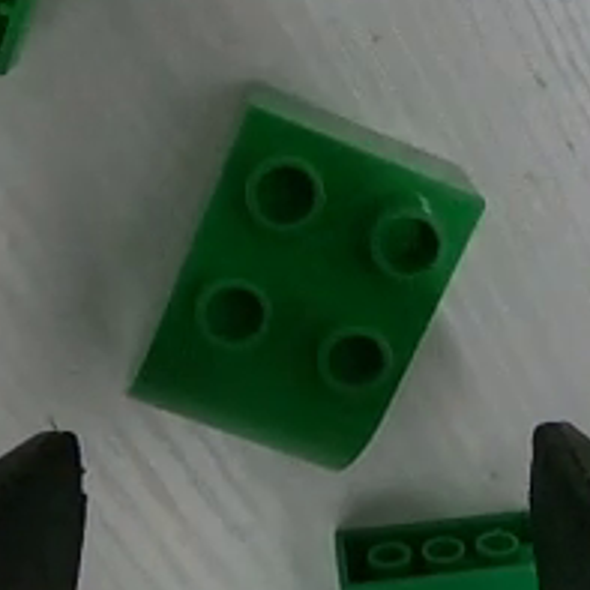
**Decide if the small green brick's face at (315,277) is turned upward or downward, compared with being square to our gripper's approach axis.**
Up

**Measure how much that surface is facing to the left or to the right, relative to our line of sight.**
0 degrees

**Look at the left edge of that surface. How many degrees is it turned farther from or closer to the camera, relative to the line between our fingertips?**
2 degrees closer

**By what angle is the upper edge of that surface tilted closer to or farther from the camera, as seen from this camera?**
19 degrees closer

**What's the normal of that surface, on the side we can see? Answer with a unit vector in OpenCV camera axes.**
x=-0.02, y=0.34, z=-0.94

